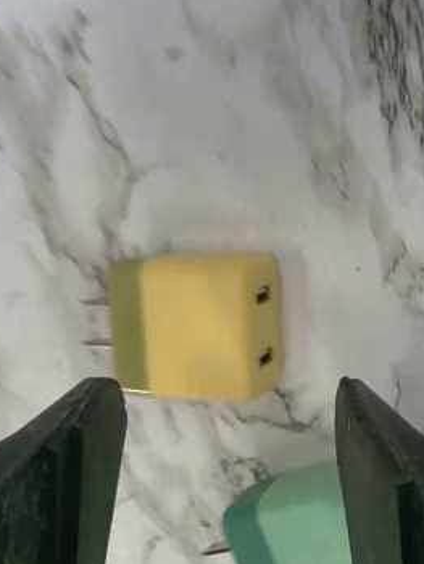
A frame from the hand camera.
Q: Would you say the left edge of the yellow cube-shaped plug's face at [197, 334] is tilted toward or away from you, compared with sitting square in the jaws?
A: Away
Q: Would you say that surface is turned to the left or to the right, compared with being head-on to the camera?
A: Left
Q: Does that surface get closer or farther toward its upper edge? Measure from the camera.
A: Closer
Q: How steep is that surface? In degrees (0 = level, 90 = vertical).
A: 7 deg
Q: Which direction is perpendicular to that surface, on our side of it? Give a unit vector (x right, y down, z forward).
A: [-0.35, 0.10, -0.93]
